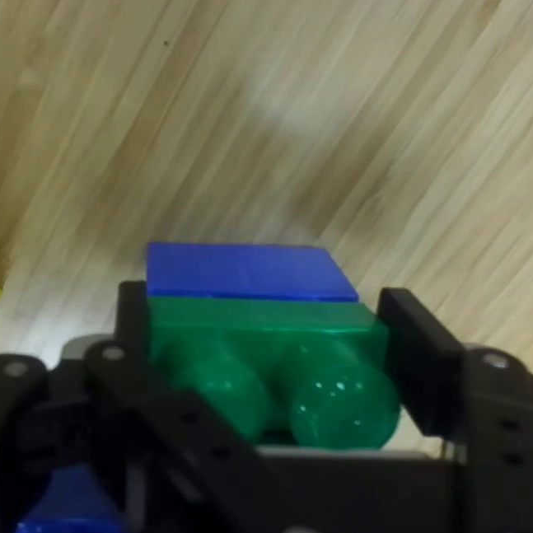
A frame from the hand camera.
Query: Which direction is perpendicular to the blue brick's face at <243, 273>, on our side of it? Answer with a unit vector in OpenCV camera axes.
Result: x=0.11, y=-0.94, z=-0.32
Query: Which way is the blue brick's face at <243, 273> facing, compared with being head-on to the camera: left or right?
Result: Right.
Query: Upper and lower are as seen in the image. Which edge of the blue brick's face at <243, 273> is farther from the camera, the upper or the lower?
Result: The upper edge.
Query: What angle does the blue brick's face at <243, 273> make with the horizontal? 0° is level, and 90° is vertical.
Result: 85 deg.
